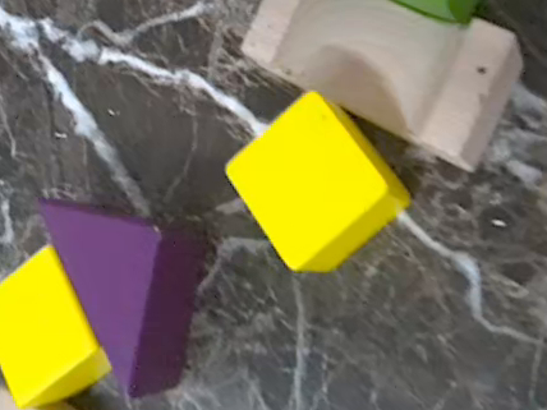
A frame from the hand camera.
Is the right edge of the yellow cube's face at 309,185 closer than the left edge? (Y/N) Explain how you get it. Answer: Normal (right, down, forward): x=-0.33, y=-0.06, z=-0.94
Result: Y
